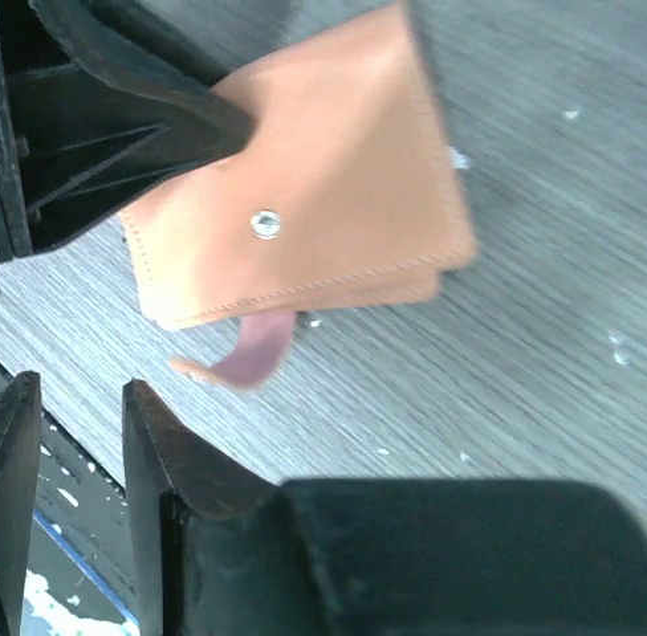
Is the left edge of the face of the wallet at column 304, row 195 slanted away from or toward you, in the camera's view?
Away.
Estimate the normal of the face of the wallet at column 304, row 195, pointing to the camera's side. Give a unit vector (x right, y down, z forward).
[-0.25, 0.29, -0.92]
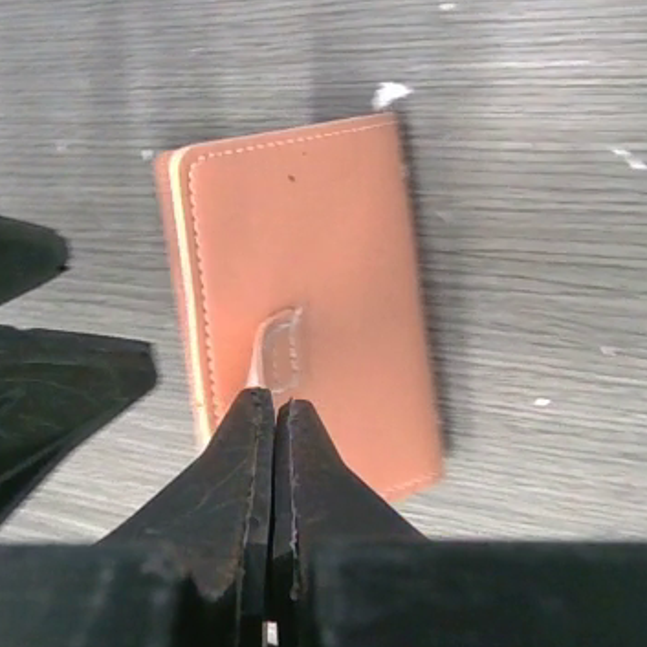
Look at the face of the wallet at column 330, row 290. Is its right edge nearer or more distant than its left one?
More distant.
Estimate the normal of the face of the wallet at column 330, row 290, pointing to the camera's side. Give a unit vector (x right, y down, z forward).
[0.70, 0.05, -0.72]
